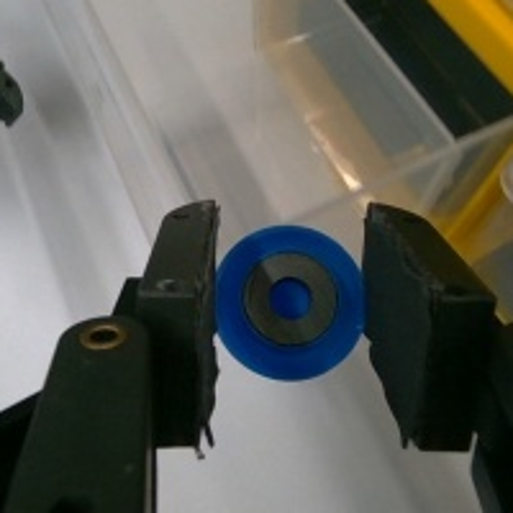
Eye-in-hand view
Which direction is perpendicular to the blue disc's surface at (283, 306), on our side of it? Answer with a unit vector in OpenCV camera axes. [0.03, -0.01, -1.00]
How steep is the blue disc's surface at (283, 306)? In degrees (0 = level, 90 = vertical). 21°.
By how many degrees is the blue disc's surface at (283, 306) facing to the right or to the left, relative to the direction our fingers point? Left by 1°.
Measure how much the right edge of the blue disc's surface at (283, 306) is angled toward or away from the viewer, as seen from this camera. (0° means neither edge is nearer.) Away by 4°.
